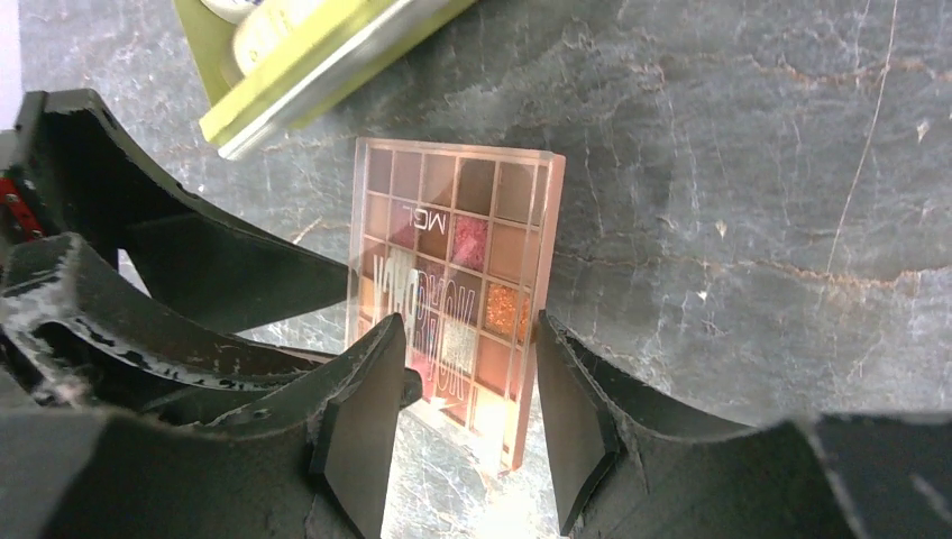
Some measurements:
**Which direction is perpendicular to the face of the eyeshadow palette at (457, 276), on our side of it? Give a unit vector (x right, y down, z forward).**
(-0.68, 0.02, -0.74)

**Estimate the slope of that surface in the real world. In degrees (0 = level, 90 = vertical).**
10°

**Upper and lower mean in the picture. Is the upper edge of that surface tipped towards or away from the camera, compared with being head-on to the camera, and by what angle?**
towards by 3°

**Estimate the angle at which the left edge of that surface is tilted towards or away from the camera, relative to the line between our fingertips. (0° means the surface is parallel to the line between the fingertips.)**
away by 43°

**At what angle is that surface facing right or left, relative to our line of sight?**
left by 45°

